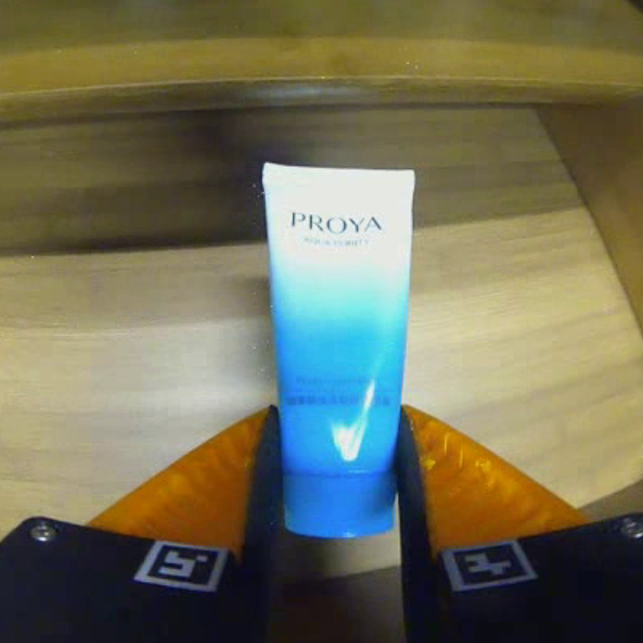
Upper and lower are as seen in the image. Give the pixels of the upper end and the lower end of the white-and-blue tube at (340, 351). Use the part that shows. (337, 162) and (343, 538)
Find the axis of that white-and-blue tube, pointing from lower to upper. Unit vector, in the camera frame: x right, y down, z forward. (-0.02, -0.97, -0.26)
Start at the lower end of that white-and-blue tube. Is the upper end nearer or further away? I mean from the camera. Nearer.
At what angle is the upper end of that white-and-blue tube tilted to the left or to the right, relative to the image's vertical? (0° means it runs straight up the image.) Left by 1 degree.
